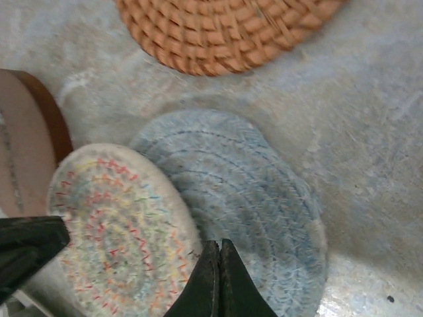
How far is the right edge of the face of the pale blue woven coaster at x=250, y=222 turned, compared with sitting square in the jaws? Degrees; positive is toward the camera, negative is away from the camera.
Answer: 26
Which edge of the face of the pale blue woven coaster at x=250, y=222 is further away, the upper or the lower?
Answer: The lower edge.
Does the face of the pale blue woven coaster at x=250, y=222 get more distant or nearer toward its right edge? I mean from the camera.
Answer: Nearer.
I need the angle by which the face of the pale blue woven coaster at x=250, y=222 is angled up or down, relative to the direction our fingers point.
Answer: 15° up.
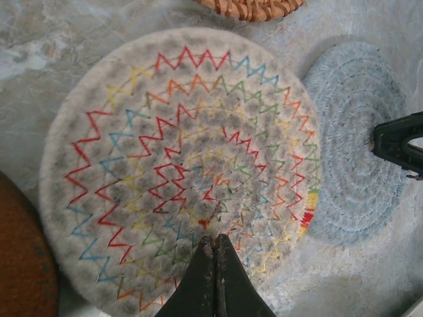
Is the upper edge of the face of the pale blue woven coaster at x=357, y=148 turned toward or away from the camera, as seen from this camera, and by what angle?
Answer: 5° toward the camera.
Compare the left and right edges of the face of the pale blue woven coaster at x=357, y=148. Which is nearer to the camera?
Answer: The left edge.
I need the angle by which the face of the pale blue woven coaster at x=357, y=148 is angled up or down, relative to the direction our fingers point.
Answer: 23° up.
